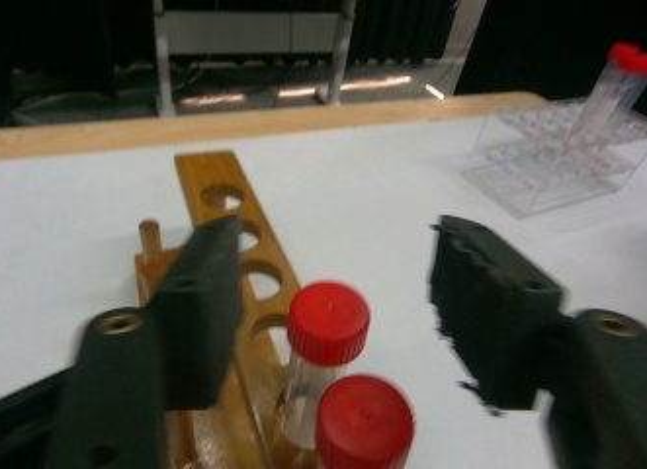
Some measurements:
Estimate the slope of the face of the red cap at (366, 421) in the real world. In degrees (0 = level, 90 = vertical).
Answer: 4 degrees
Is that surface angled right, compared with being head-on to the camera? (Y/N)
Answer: Y
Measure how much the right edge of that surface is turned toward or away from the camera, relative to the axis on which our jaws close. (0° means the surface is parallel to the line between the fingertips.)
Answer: Away by 3 degrees
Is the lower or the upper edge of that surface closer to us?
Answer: Lower
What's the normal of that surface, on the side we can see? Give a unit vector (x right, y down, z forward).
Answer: [0.09, -0.75, -0.65]
